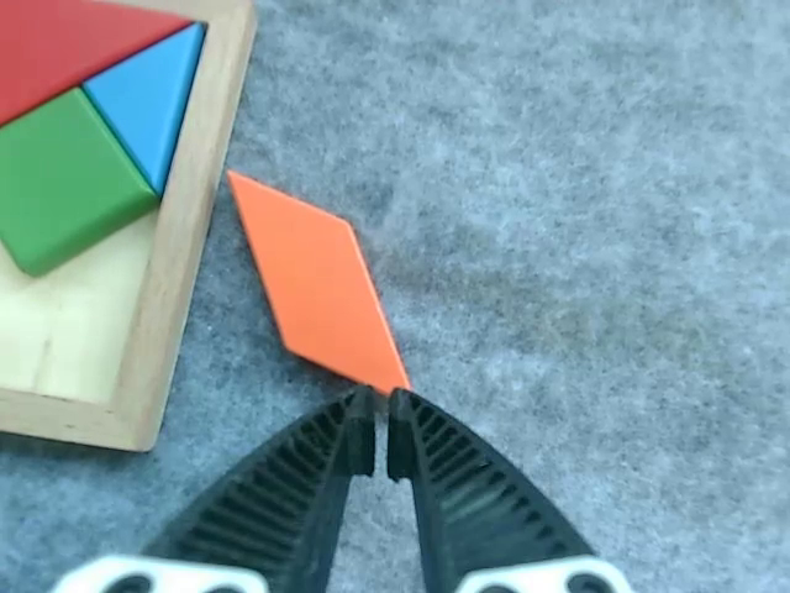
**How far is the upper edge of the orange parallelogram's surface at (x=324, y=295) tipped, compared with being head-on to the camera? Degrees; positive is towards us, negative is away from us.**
-7

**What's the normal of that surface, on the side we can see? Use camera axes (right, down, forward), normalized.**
[0.06, -0.12, -0.99]

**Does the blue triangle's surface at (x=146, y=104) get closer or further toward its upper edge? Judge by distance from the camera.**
Further.

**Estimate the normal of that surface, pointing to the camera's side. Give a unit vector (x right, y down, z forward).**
[0.07, -0.21, -0.98]

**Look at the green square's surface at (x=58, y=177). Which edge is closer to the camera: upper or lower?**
The lower edge.

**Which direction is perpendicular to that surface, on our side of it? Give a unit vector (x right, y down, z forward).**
[0.05, -0.19, -0.98]

